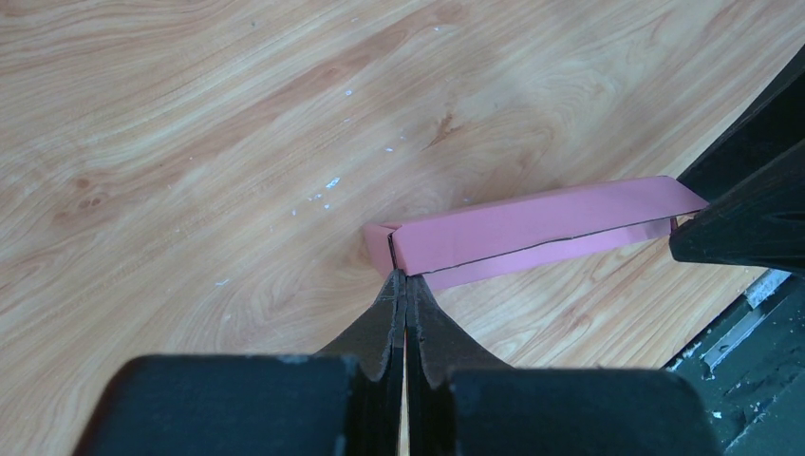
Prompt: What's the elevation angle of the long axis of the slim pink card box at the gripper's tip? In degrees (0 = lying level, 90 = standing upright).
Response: 0°

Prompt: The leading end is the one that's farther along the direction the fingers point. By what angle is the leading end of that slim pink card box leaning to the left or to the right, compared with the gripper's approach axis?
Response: right by 74°

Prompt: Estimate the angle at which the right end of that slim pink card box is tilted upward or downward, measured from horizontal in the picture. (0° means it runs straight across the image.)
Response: up by 12°

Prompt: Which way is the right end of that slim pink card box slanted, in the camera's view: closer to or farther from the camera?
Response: farther

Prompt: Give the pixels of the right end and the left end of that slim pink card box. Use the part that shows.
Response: (704, 195) and (370, 264)

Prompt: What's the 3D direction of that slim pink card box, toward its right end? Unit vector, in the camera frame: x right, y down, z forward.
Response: x=0.96, y=-0.18, z=0.19

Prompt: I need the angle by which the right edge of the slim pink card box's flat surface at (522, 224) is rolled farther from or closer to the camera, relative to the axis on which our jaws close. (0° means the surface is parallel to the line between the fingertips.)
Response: farther by 2°

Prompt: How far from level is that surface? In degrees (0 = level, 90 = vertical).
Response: 33°

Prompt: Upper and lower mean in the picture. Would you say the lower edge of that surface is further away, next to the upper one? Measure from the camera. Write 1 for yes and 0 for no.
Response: 0

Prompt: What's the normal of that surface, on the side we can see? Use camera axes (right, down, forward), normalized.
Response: x=0.04, y=-0.60, z=-0.80

